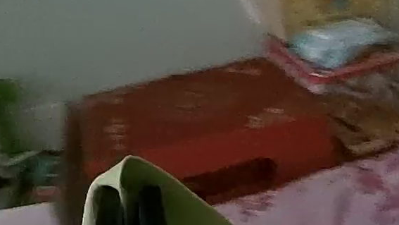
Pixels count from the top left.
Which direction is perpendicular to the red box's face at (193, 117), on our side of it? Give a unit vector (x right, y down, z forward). x=-0.12, y=-0.89, z=-0.44
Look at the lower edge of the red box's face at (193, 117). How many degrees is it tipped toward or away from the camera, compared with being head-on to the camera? 63 degrees toward
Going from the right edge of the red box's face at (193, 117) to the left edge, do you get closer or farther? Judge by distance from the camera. farther
